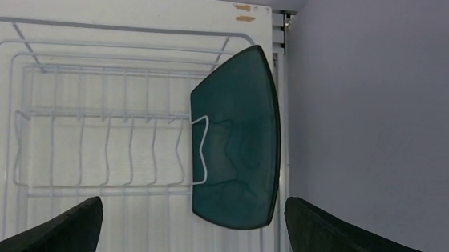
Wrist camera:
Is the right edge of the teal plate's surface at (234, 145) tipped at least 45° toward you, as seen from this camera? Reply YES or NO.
YES

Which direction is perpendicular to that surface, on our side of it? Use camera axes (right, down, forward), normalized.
[-0.88, -0.06, -0.47]

